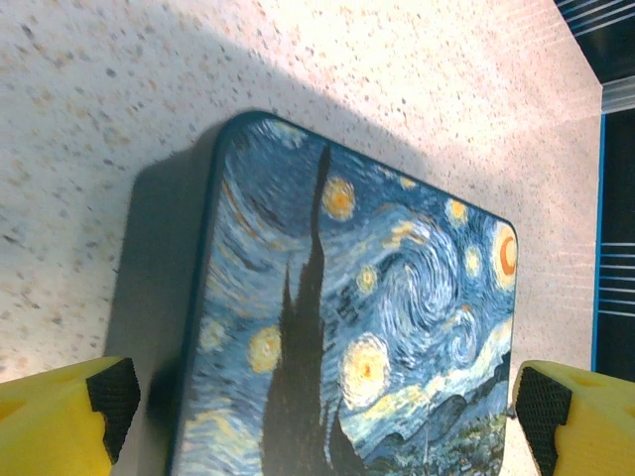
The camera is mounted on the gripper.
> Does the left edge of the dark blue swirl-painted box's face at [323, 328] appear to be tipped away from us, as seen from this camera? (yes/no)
No
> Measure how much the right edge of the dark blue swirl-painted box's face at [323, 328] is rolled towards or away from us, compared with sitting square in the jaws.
42° away
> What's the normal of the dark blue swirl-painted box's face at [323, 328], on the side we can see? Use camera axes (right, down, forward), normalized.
[0.66, 0.00, -0.75]
